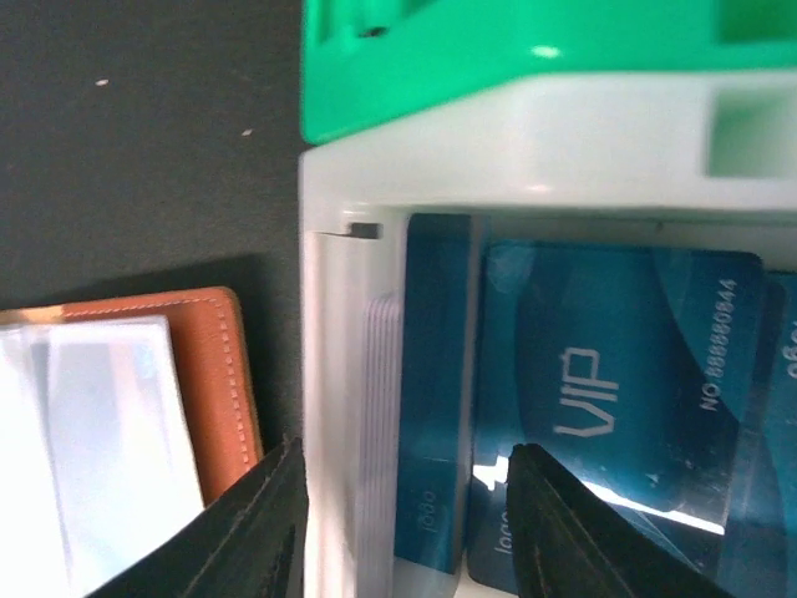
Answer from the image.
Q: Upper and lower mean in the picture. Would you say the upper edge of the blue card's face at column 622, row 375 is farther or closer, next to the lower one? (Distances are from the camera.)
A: closer
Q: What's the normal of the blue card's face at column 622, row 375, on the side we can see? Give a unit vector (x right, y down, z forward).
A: (-0.30, 0.13, -0.95)
